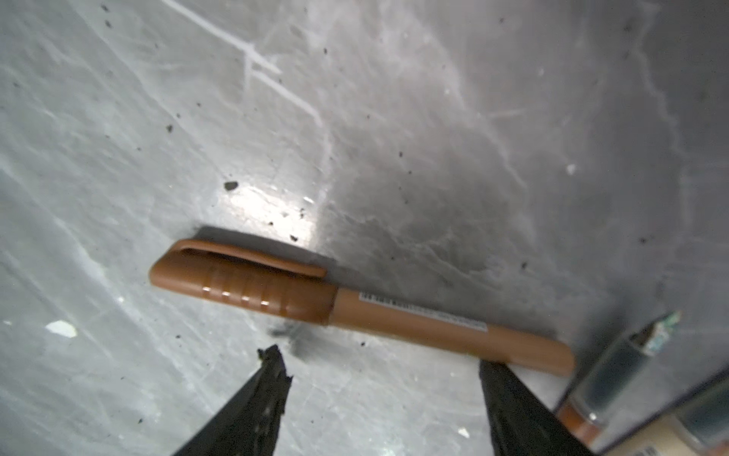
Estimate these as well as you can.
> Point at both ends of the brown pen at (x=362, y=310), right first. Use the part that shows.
(x=574, y=365) and (x=157, y=256)
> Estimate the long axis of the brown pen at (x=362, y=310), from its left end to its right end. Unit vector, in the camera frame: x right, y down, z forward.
[0.97, 0.26, 0.00]
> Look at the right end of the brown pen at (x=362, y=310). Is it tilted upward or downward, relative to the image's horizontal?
Downward.
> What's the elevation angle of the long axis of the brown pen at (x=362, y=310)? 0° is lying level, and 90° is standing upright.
2 degrees.
